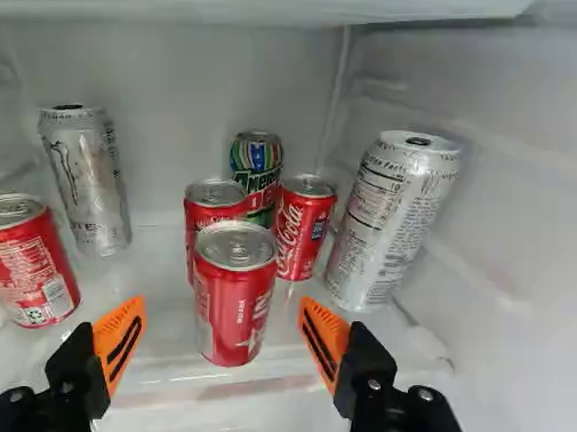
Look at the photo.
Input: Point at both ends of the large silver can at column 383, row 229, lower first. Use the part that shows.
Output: column 348, row 311 and column 423, row 133
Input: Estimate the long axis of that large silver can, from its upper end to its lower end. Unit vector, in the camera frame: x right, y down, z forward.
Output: (-0.16, 0.89, 0.43)
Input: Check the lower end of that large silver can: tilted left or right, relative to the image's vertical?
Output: left
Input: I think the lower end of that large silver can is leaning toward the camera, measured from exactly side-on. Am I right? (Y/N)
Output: N
